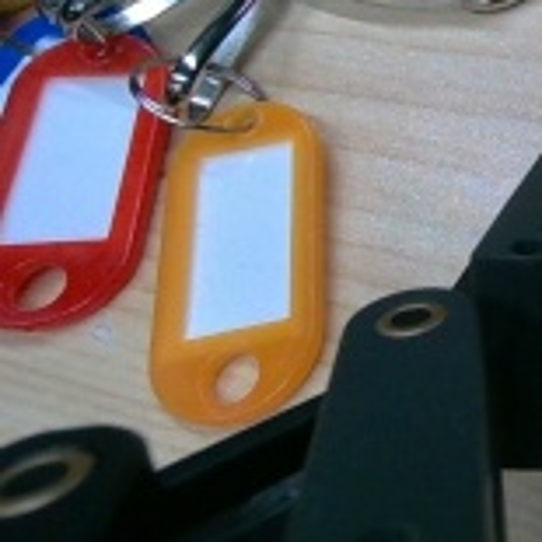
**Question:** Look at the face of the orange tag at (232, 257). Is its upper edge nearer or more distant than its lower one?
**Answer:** More distant.

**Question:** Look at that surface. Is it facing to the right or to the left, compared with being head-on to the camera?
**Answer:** To the left.

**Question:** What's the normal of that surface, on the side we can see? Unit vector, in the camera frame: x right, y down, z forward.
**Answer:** [-0.46, -0.35, -0.82]

